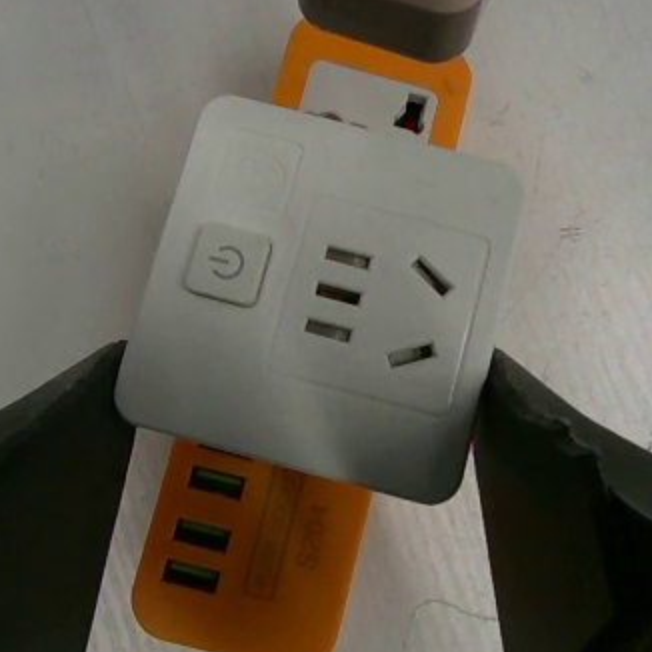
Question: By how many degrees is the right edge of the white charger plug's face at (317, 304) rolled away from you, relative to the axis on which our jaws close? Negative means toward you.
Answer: 1

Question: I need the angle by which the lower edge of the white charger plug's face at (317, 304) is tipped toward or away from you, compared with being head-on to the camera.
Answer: 8 degrees toward

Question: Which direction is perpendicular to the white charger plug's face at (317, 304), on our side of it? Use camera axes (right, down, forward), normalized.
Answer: [0.01, -0.11, -0.99]

